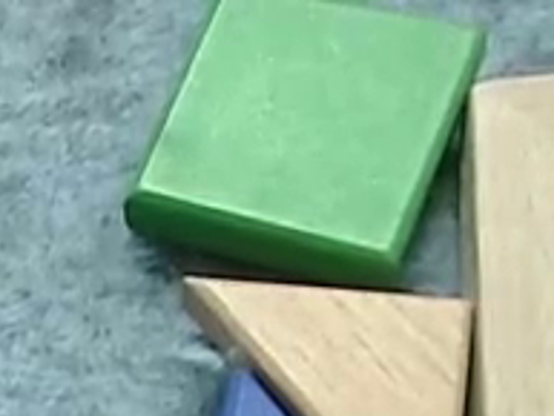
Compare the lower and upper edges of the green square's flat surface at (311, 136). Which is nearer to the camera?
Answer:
the lower edge
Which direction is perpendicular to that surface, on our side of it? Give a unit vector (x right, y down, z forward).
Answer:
[0.03, -0.57, -0.82]
